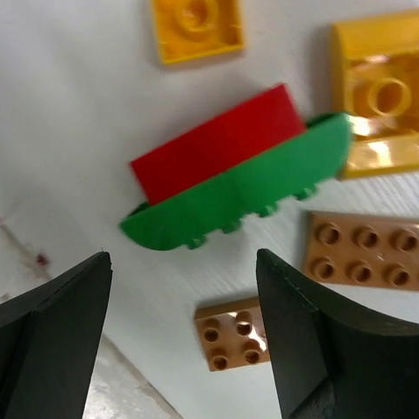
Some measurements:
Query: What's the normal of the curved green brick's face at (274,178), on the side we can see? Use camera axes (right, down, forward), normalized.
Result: x=-0.02, y=0.25, z=-0.97
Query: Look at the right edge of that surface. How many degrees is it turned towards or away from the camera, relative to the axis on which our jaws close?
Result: 3° towards
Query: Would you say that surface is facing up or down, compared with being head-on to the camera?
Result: Down
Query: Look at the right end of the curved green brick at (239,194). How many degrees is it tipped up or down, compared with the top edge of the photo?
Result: 25° up
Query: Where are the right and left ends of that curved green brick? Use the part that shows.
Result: (358,138) and (129,245)
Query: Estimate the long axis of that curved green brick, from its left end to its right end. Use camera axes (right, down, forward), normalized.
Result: x=0.90, y=-0.42, z=-0.14
